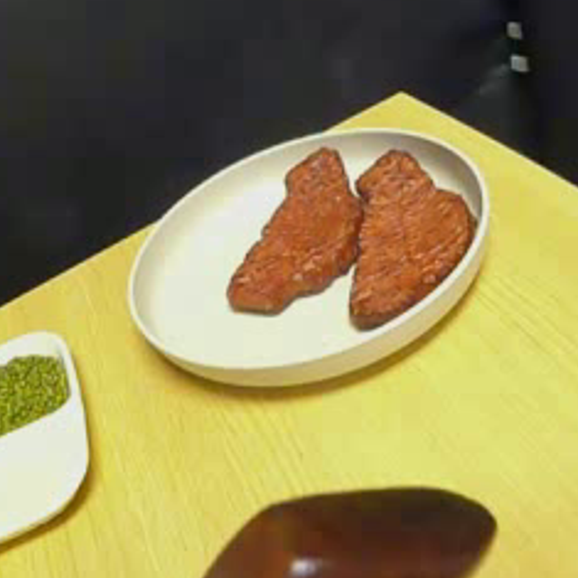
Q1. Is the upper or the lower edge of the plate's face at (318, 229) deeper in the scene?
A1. Upper

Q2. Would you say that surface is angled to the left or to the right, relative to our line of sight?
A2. Left

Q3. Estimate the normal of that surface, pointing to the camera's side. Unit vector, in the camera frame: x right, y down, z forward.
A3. x=-0.43, y=-0.64, z=-0.64

